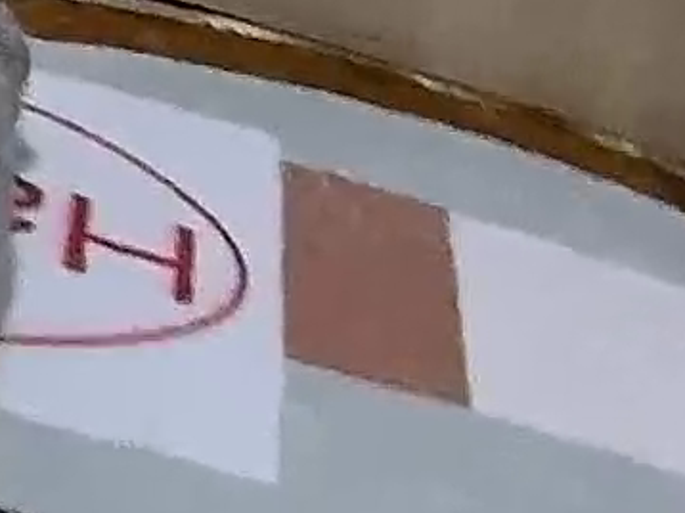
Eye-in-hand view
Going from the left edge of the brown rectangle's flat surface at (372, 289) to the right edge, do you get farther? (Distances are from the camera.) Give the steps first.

Normal (right, down, forward): (0.36, -0.72, -0.59)
Result: yes

